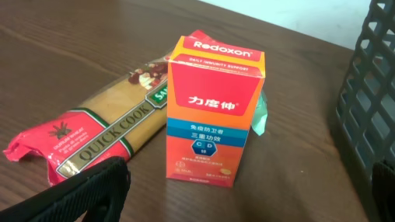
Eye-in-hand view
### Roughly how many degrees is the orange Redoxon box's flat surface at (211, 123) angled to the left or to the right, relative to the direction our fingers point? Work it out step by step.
Normal (right, down, forward): [-0.17, 0.68, -0.71]
Fingers: [0.18, -0.54, 0.83]
Result: 0 degrees.

